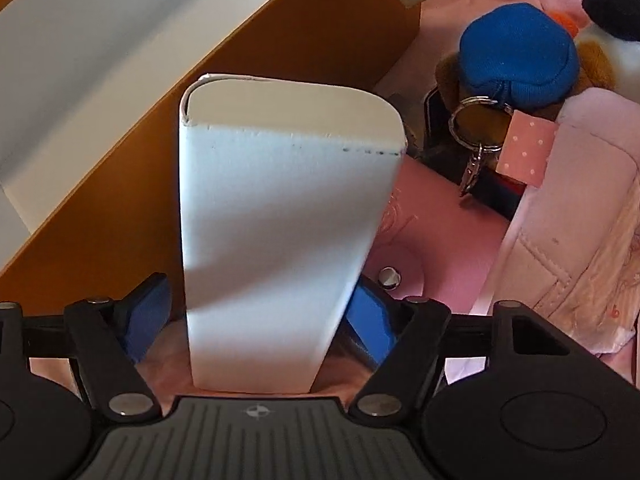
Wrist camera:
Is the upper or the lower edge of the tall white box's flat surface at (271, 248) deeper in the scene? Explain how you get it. Normal (right, down, forward): [0.05, 0.74, -0.67]
Result: the lower edge
